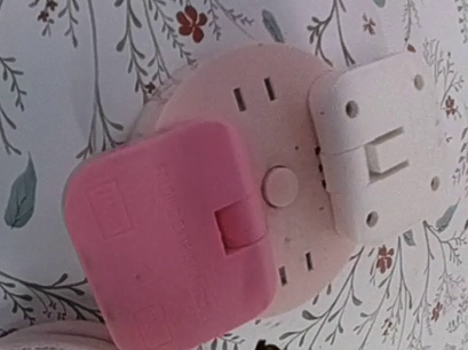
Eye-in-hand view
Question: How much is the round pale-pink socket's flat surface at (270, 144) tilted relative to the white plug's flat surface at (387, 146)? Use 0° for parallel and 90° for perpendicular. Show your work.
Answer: Normal (right, down, forward): [0.45, 0.11, -0.88]
Other normal: [0.33, 0.16, -0.93]
Result: 8°

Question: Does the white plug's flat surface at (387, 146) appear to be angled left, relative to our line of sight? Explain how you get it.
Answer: Normal (right, down, forward): [0.33, 0.16, -0.93]
Result: No

